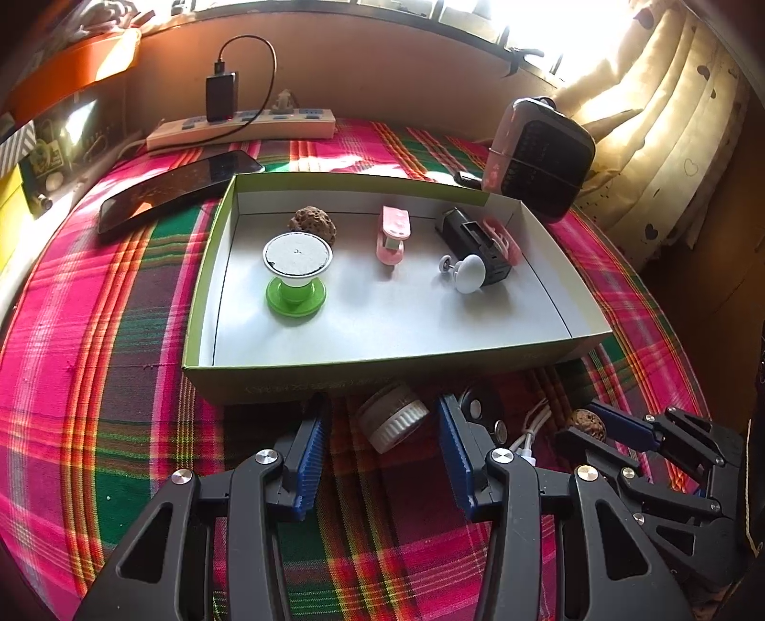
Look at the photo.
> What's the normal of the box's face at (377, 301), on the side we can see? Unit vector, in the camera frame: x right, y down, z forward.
(0.22, -0.60, -0.77)
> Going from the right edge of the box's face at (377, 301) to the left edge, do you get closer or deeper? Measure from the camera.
Closer
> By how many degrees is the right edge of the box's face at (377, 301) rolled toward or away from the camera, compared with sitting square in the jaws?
12° away from the camera
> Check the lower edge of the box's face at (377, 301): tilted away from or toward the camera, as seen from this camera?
Toward the camera
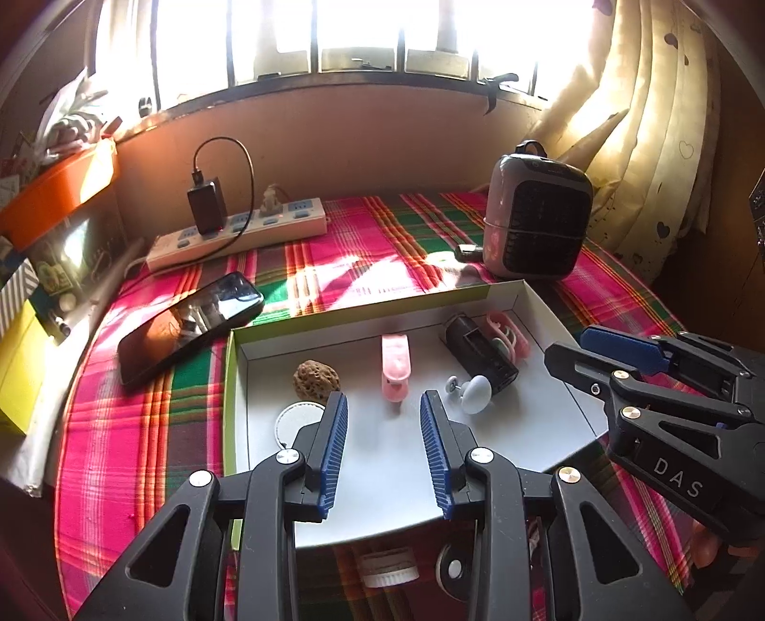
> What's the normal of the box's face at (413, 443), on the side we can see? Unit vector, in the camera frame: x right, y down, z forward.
(0.02, -0.72, -0.69)
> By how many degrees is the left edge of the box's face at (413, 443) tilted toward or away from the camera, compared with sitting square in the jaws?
0°
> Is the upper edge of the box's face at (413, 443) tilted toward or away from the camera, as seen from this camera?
Away from the camera
